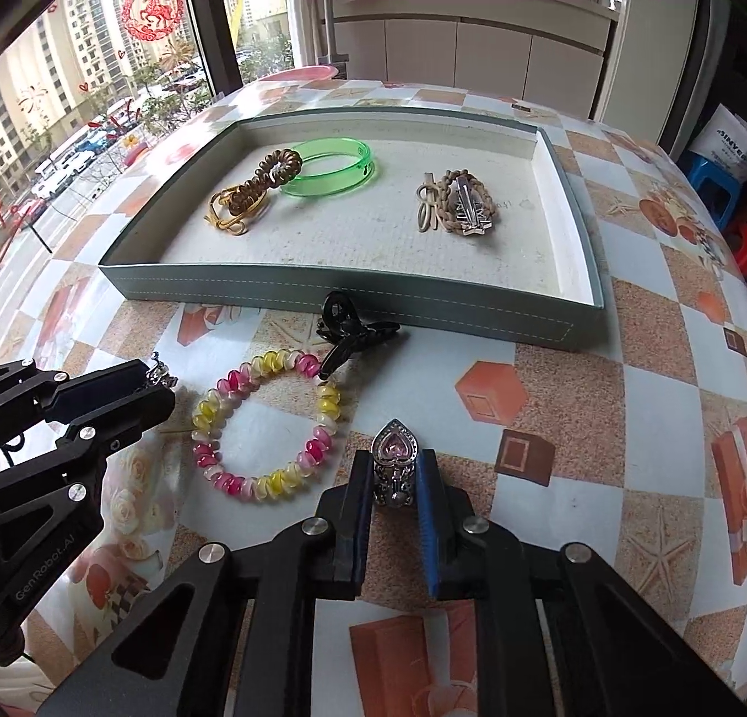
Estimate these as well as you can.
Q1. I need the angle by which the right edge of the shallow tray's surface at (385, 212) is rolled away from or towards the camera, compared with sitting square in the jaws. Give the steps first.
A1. Normal (right, down, forward): [-0.07, -0.49, -0.87]
Line between the fingertips: [1.00, 0.00, -0.05]
Result: Towards the camera by 2°

